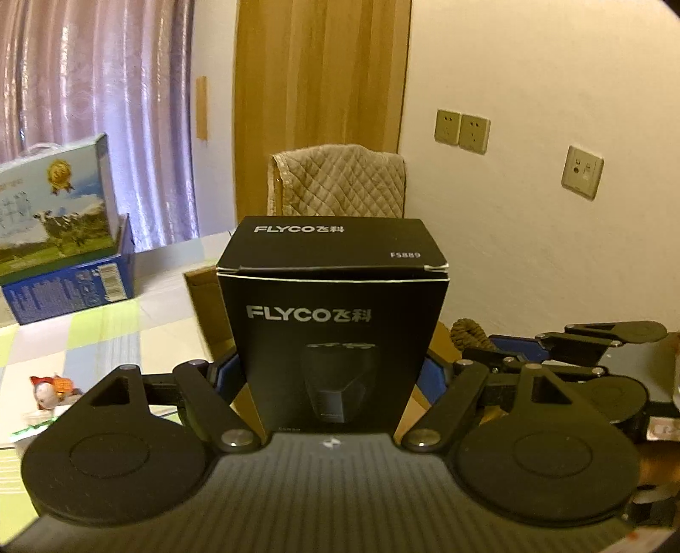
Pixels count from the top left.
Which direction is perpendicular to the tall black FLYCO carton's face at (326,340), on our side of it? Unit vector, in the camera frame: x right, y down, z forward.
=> (0.02, 0.51, -0.86)
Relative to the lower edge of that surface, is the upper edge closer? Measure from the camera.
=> yes
